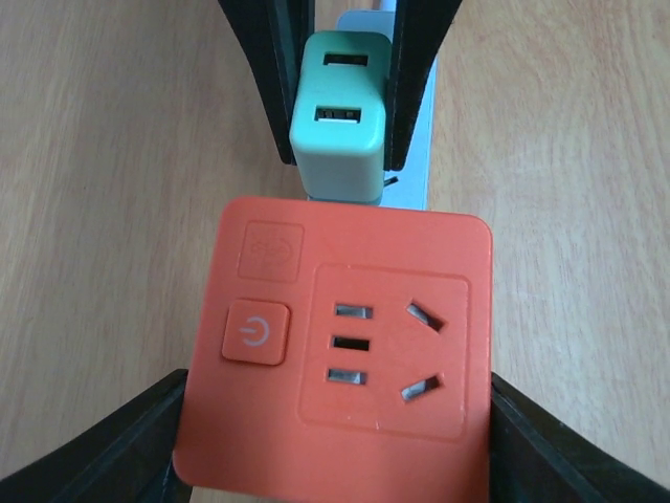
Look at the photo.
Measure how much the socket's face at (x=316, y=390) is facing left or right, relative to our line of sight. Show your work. Normal (right, down, forward): [-0.06, -0.24, -0.97]
Result: 6° left
